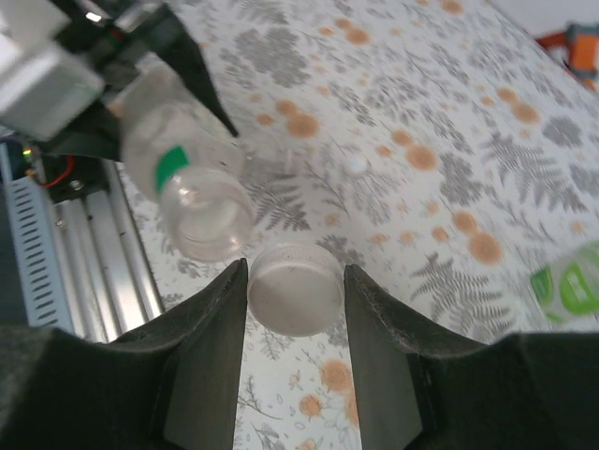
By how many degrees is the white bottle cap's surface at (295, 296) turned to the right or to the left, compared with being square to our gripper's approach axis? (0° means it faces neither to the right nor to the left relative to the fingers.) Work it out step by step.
Normal (right, down, forward): x=-0.02, y=0.52, z=-0.86
Fingers: x=0.01, y=-0.77, z=0.64
Result: 0°

